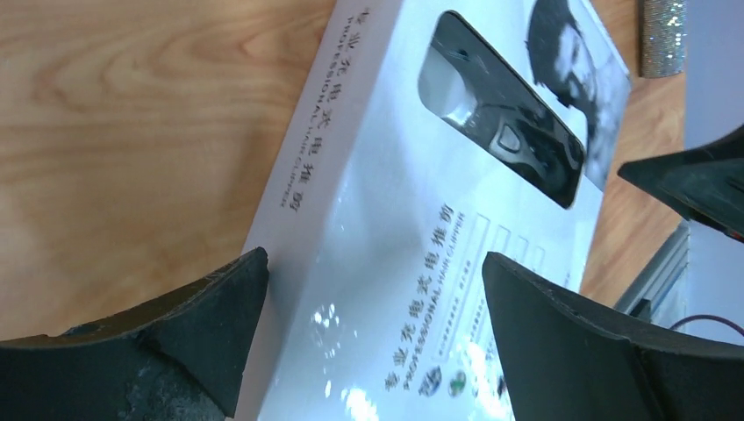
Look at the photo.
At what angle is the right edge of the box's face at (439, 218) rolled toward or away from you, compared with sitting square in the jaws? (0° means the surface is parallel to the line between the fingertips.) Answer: Away from me by 35°
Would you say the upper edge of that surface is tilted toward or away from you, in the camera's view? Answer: Toward me
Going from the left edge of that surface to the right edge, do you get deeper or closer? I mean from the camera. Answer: Deeper
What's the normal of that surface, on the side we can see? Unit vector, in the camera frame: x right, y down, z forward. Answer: x=0.57, y=0.10, z=-0.82
